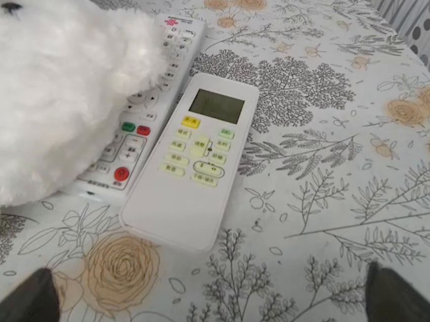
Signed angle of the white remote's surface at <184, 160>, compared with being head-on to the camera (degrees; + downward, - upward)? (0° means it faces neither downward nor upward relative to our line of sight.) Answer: -38
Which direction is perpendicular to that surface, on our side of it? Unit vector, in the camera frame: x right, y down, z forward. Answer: [0.09, -0.61, -0.78]
